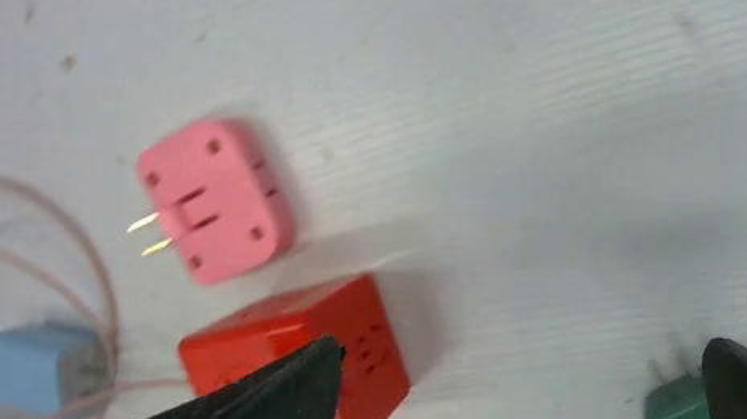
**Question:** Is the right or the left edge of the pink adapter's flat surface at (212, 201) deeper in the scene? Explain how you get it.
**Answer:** Normal (right, down, forward): [-0.43, 0.17, -0.89]
Result: the left edge

